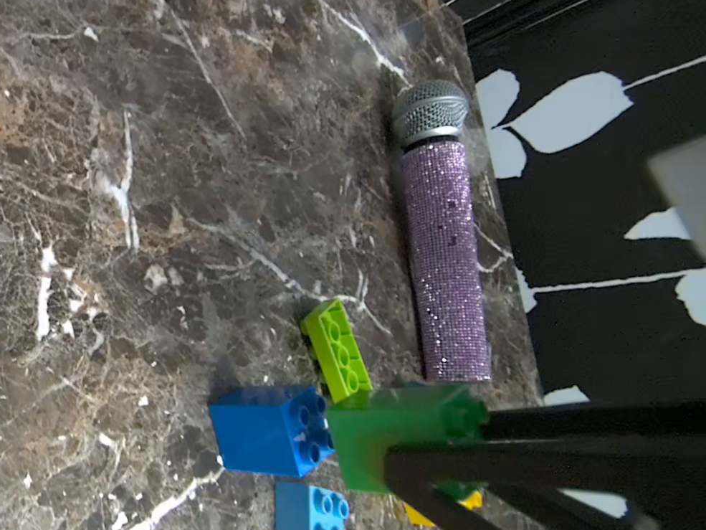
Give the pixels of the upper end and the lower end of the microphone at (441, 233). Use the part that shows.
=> (426, 82) and (455, 381)
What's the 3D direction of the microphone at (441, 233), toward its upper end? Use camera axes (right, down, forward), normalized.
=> x=-0.08, y=-0.97, z=0.23
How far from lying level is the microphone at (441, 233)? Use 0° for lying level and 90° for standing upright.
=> 3°
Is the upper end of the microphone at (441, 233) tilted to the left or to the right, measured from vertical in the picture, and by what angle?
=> Left by 5°
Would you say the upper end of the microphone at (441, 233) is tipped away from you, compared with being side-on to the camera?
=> Yep
